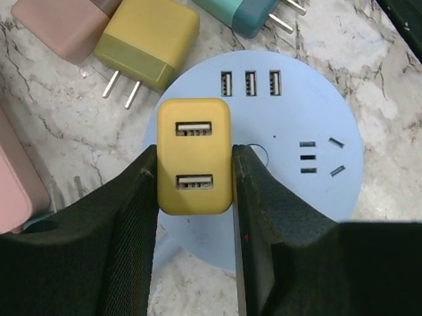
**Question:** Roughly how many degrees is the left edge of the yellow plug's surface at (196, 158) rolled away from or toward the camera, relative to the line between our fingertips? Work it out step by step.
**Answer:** Normal (right, down, forward): [0.04, 0.05, -1.00]
Line between the fingertips: [1.00, 0.00, 0.00]
Result: 3° toward the camera.

